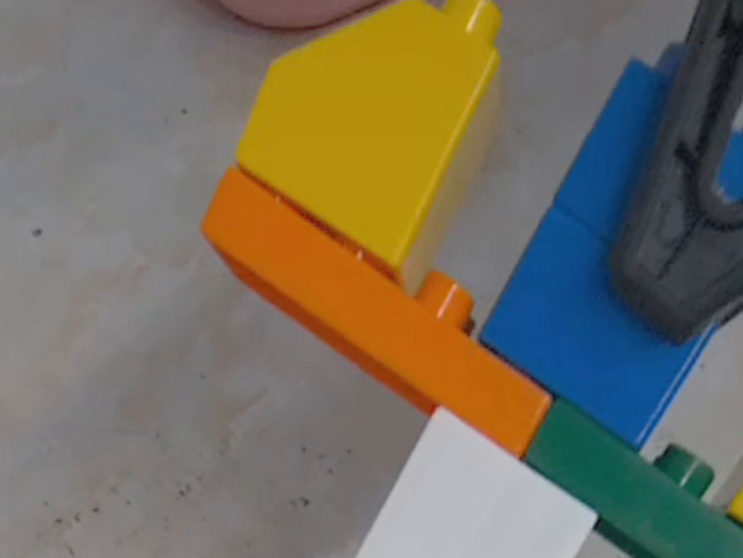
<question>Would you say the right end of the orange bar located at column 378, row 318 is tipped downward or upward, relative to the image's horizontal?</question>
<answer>downward</answer>
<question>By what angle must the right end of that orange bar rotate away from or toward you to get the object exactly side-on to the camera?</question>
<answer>turn it away from me by 6 deg</answer>
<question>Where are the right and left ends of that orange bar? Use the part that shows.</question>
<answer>column 538, row 429 and column 211, row 203</answer>
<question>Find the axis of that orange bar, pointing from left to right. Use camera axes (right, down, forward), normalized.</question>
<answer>x=0.86, y=0.50, z=-0.12</answer>
